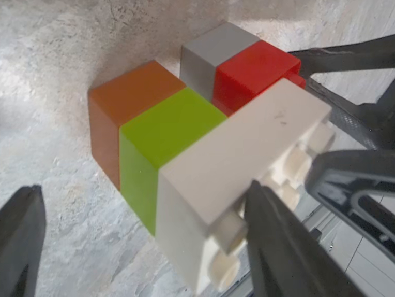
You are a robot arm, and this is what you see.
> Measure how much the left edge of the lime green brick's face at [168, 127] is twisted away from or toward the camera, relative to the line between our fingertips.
Toward by 2°.
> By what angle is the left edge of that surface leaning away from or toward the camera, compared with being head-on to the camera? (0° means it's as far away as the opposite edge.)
Toward by 5°.
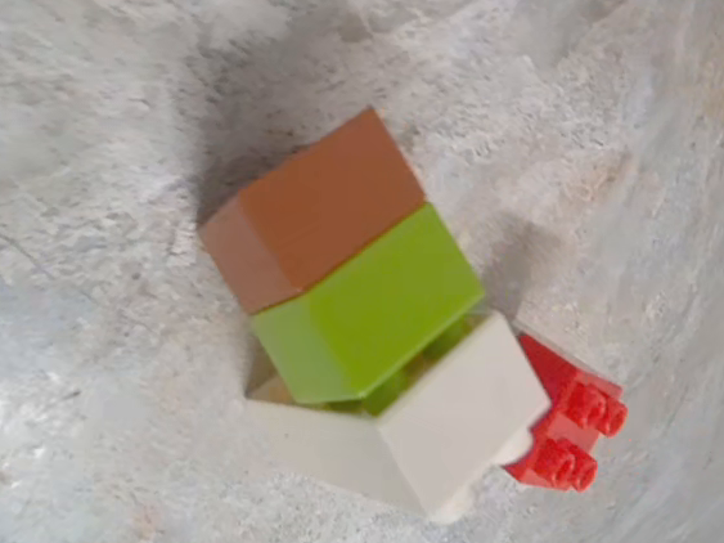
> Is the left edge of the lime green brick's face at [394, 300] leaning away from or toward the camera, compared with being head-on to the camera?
Toward.
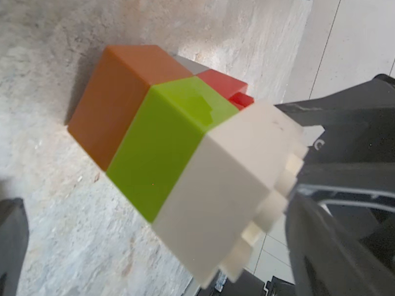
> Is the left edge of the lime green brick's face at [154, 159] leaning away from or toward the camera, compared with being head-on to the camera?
Away.
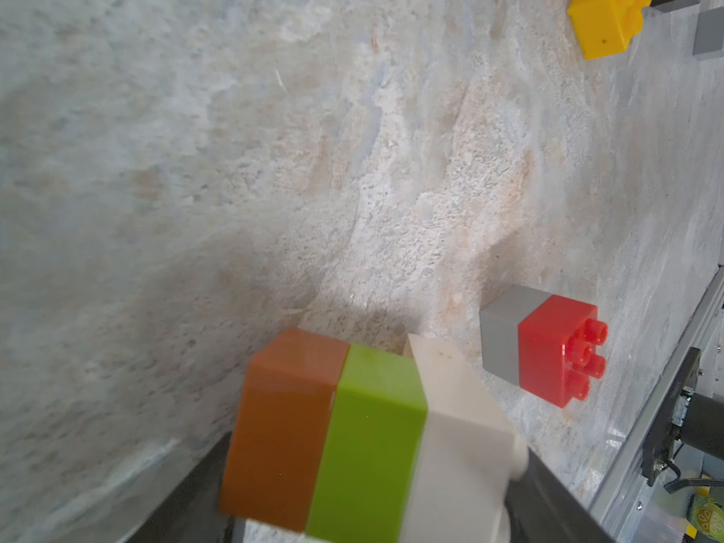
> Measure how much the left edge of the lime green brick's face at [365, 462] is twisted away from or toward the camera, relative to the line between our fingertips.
Toward by 2°.
